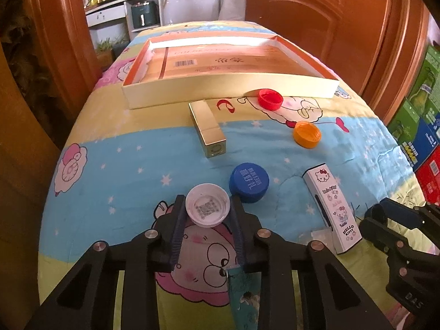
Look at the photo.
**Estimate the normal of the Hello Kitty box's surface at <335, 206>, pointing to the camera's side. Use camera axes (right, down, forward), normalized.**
[0.00, -0.54, -0.84]

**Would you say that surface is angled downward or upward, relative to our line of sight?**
up

